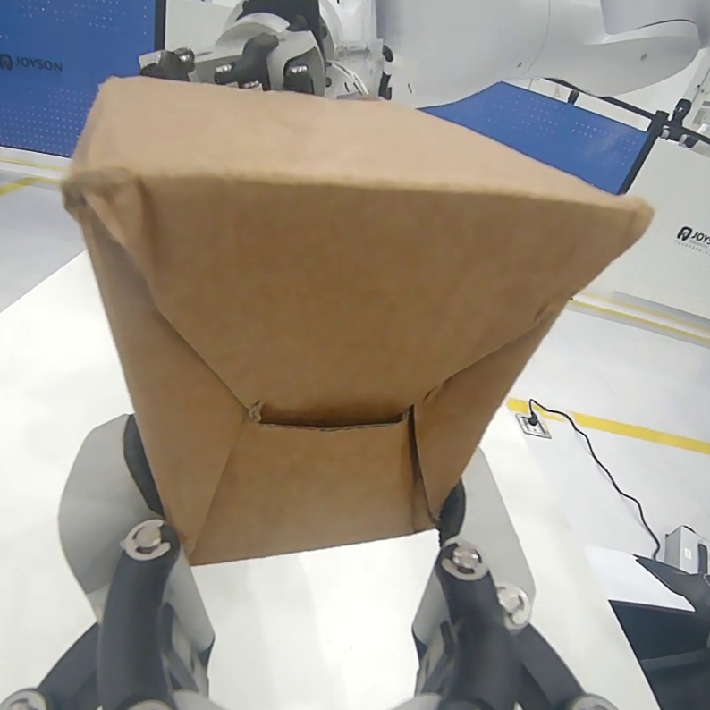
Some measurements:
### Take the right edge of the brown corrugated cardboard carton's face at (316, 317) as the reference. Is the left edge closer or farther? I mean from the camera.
closer

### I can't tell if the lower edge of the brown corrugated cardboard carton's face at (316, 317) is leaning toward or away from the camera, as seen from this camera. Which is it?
away

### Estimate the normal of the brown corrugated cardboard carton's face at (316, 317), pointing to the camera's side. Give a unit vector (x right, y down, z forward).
(0.24, 0.57, -0.79)

